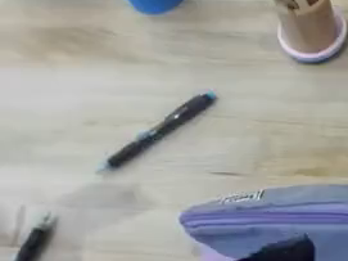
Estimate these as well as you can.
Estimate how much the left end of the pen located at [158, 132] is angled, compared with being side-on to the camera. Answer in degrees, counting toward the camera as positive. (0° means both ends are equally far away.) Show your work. Ends: left [99, 172]; right [213, 94]
Axis, right to left (right, down, forward): x=-0.78, y=0.61, z=0.09
Result: -6
